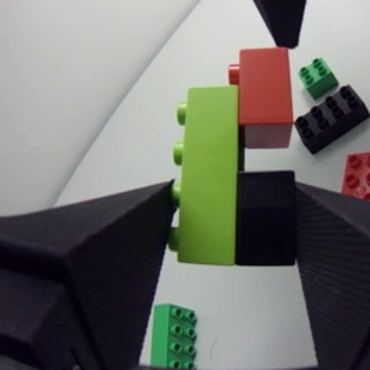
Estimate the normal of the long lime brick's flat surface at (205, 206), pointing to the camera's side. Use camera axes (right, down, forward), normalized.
(-0.15, -0.19, -0.97)
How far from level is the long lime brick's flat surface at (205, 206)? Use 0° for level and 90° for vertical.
42 degrees
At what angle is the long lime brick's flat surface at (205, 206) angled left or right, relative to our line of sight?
5 degrees left
